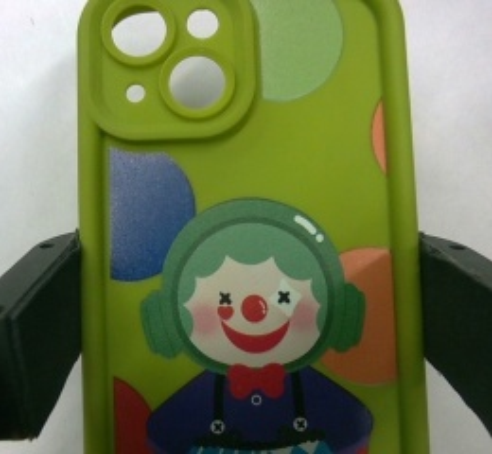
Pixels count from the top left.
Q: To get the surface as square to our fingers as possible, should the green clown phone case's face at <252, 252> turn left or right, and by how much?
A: Turn it 1° right
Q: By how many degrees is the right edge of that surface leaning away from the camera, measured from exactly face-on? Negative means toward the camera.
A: 5
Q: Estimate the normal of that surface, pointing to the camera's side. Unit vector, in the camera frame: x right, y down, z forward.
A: [0.06, -0.06, -1.00]
